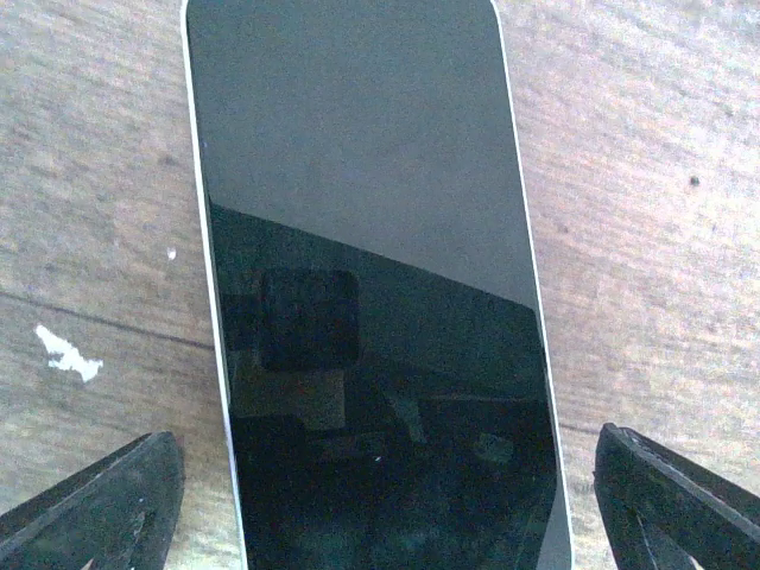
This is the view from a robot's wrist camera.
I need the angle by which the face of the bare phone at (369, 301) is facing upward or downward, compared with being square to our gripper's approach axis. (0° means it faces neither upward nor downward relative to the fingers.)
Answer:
up by 28 degrees
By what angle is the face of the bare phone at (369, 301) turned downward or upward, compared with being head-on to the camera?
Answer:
up by 2 degrees
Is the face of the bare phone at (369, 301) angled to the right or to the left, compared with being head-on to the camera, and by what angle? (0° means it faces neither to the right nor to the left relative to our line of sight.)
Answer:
right by 9 degrees
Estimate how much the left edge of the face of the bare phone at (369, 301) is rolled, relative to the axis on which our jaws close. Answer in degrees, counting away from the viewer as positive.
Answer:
-11
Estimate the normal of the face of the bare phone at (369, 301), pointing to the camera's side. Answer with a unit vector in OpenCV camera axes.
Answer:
[0.18, -0.07, -0.98]
